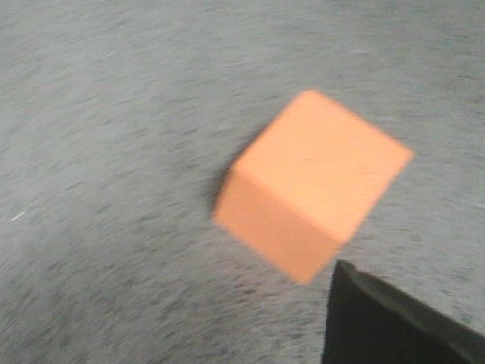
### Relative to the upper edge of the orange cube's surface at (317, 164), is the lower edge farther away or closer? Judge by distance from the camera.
Closer.

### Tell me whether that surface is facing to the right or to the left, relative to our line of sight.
Right.

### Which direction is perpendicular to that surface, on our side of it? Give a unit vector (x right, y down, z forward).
[0.18, -0.46, -0.87]

